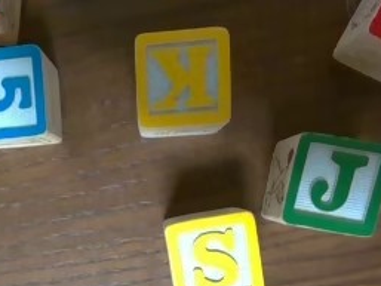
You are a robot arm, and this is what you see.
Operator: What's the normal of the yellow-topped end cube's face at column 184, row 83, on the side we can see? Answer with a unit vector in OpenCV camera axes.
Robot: [0.08, -0.10, -0.99]
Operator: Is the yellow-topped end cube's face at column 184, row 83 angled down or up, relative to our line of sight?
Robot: up
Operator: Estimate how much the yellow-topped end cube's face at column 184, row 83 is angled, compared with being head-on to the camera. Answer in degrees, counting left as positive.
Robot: -4
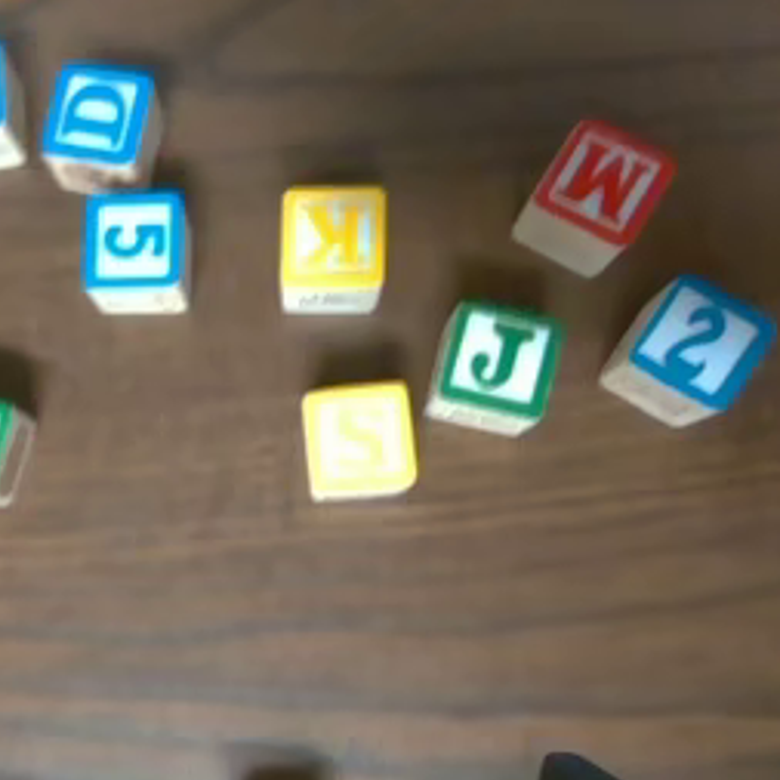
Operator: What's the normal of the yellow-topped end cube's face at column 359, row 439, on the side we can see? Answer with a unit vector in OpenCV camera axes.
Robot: [0.08, -0.15, -0.99]
